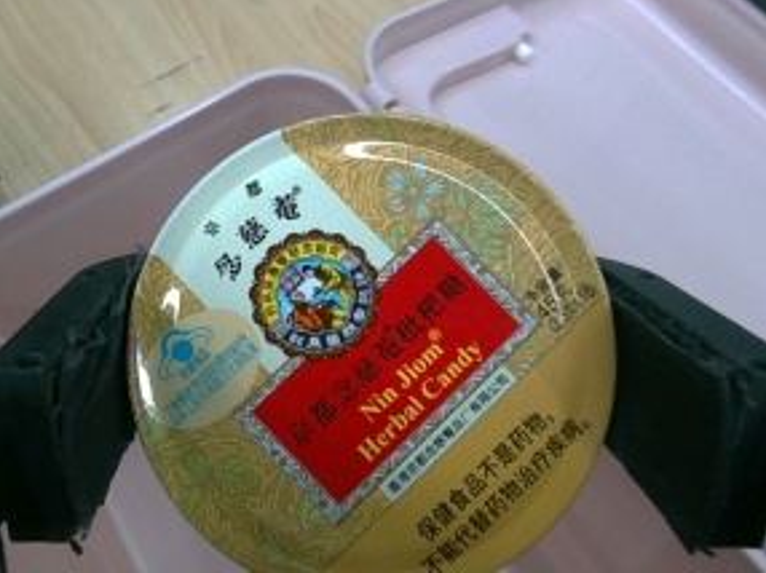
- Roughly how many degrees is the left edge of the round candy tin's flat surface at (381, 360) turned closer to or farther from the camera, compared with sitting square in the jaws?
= 0 degrees
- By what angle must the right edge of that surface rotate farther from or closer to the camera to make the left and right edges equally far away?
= Turn it closer to the camera by 7 degrees
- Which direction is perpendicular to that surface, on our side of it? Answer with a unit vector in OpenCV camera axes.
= x=0.13, y=-0.03, z=-0.99
